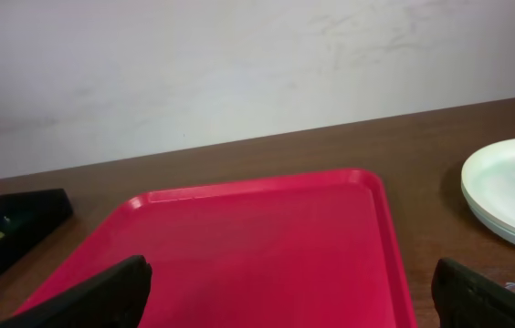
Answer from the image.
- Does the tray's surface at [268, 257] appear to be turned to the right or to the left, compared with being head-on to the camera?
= left
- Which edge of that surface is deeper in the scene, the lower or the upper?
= upper
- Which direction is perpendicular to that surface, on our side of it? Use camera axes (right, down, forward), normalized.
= x=-0.26, y=-0.86, z=-0.45
